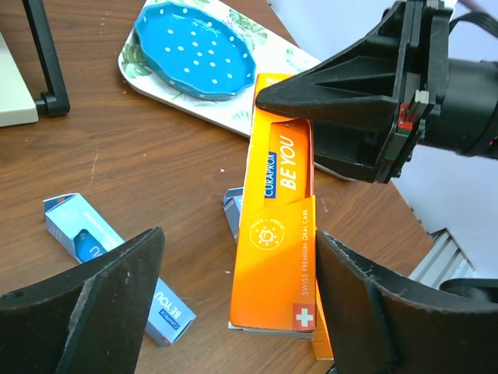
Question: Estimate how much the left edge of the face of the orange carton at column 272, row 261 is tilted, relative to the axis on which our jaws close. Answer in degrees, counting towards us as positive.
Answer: -7

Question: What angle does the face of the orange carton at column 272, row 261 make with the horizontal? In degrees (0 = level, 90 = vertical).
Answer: 35°

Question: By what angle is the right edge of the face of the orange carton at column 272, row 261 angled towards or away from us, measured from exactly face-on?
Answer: towards by 3°

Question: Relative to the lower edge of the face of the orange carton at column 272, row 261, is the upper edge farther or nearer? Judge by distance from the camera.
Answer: farther

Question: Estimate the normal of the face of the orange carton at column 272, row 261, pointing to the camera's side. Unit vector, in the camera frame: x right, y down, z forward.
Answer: [-0.12, -0.54, -0.83]

